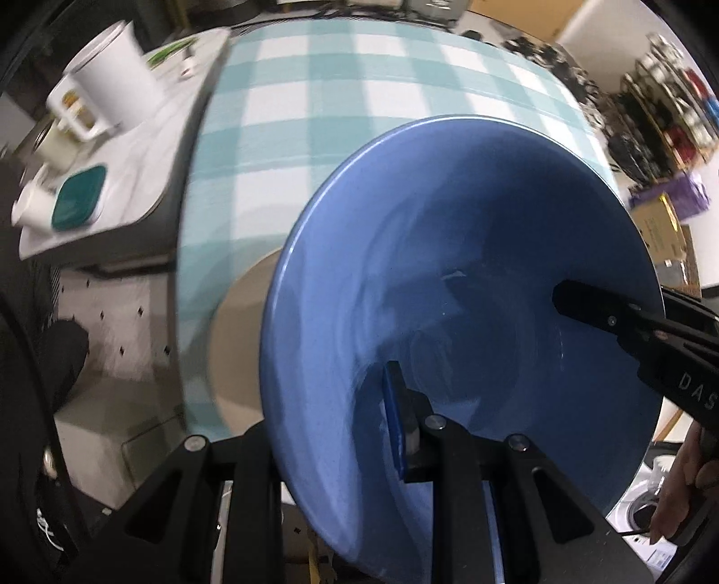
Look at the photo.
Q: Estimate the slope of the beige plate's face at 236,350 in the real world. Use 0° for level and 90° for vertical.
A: 4 deg
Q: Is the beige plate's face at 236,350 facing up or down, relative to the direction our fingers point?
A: up
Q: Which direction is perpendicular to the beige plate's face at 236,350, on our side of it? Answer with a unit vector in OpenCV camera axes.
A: x=0.15, y=-0.08, z=-0.98
